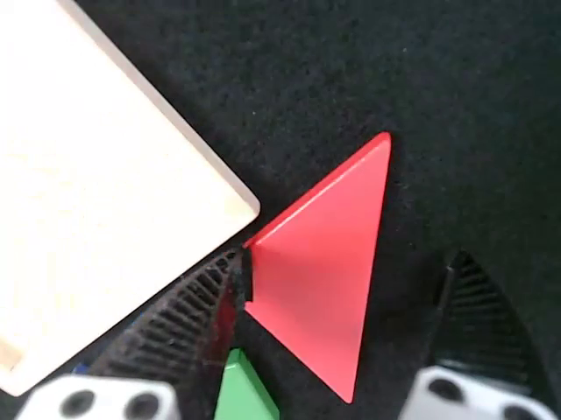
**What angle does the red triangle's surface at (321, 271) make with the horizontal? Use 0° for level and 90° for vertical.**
1 degree

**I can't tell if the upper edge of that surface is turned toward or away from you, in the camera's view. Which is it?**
toward

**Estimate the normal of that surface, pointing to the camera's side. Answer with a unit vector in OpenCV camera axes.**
x=0.00, y=0.43, z=-0.90

